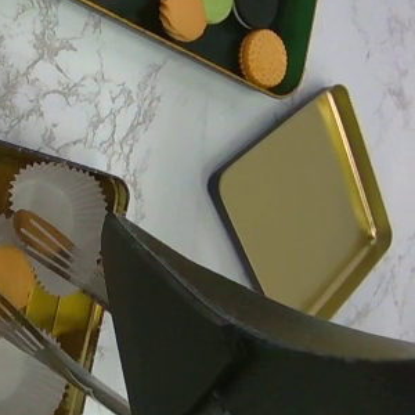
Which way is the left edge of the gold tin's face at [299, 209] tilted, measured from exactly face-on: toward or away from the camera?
toward the camera
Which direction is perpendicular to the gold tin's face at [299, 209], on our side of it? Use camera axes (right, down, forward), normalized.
x=0.74, y=0.08, z=-0.67
